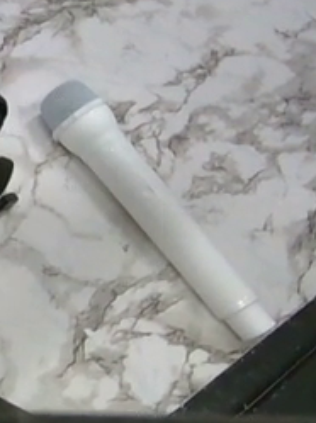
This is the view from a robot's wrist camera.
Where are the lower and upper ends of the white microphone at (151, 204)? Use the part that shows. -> (259, 336) and (55, 88)
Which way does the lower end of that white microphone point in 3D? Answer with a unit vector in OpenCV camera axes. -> x=0.59, y=0.81, z=-0.01
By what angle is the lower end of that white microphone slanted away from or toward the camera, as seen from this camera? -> 2° toward the camera
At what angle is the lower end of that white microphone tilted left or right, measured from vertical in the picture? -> 40° right
